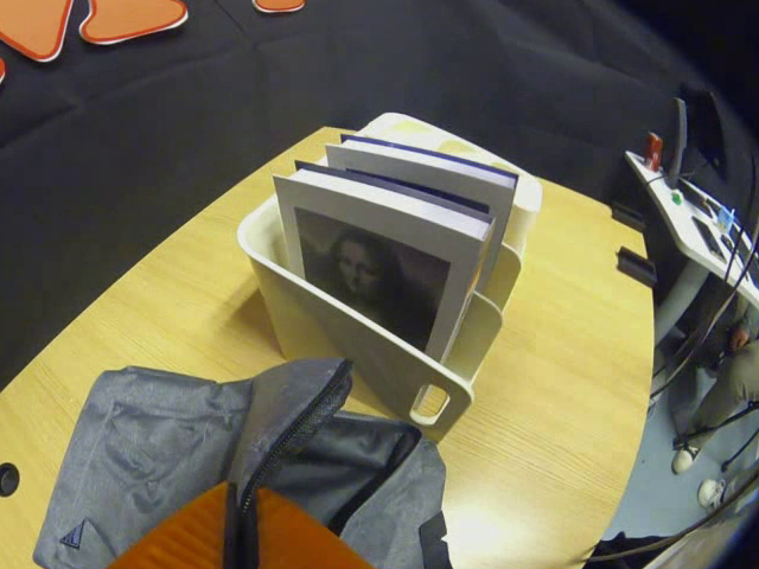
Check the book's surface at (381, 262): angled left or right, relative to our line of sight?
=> Left.
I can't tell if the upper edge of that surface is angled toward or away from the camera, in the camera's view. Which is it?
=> Toward.
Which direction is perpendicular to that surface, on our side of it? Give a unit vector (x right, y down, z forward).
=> [-0.53, 0.57, -0.63]
